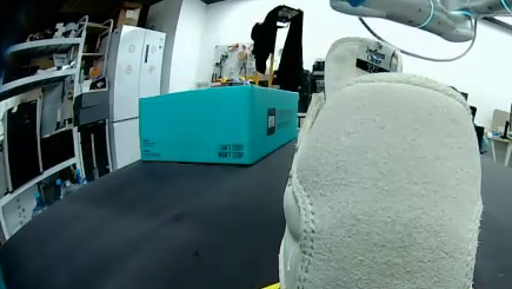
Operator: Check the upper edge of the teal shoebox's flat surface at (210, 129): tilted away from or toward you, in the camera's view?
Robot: Toward
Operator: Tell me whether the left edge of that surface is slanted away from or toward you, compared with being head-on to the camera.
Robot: Away
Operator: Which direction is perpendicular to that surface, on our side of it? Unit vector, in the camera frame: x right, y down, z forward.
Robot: x=-0.37, y=0.18, z=-0.91
